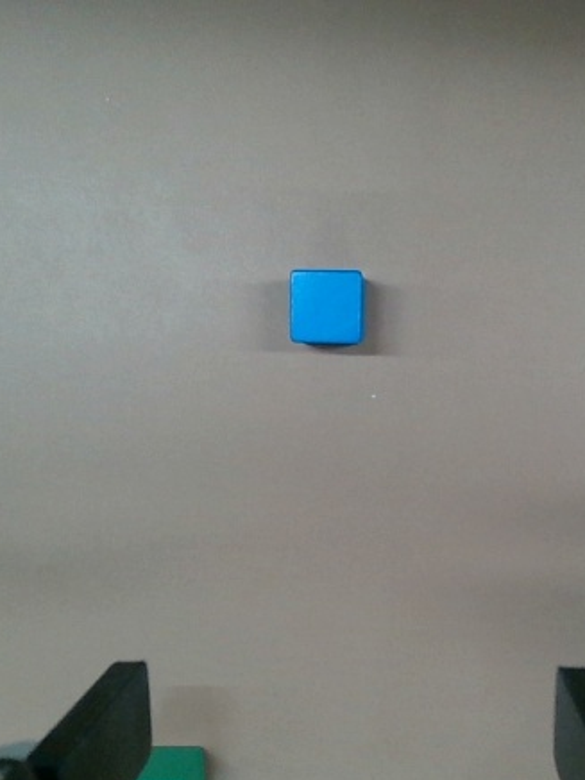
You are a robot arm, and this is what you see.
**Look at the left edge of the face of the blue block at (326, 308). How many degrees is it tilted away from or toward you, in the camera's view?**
5 degrees away

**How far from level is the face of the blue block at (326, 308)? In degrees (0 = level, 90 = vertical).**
2 degrees

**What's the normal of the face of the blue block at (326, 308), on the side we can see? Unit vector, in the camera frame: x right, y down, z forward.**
[-0.14, 0.03, -0.99]

